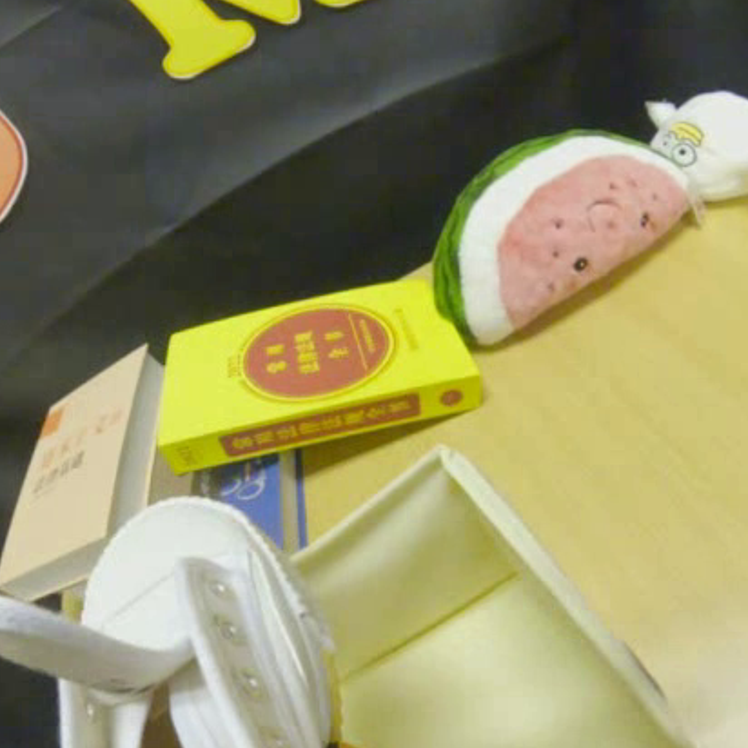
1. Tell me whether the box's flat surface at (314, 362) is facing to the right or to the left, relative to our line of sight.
to the left
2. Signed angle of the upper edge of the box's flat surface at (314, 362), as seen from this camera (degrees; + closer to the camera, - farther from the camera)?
-48
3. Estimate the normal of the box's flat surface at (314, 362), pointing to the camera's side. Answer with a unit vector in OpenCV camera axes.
[-0.11, -0.72, -0.69]
